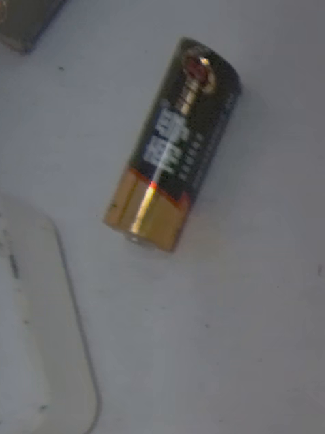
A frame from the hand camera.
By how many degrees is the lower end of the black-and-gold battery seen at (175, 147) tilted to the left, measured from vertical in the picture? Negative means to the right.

23

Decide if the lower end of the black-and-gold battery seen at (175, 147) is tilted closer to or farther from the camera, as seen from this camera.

Closer to the camera.

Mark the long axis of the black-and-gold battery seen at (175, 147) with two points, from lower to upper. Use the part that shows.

(136, 240) and (216, 52)

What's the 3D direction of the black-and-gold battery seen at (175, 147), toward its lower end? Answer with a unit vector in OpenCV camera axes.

x=-0.41, y=0.91, z=-0.09

